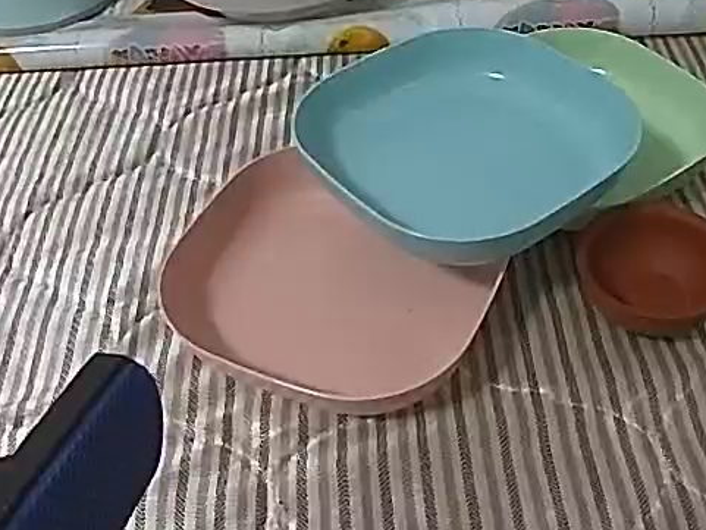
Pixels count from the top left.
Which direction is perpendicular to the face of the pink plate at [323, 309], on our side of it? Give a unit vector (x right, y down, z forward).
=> [-0.13, -0.65, -0.75]
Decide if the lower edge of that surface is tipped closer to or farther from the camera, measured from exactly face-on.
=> Closer
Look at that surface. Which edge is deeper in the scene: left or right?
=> Left
